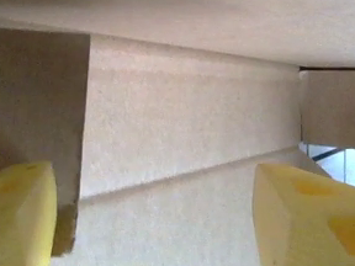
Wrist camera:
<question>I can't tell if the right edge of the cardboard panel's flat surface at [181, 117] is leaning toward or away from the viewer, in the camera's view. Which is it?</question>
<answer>away</answer>
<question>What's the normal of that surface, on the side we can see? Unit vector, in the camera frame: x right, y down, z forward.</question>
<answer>(0.85, 0.12, -0.52)</answer>
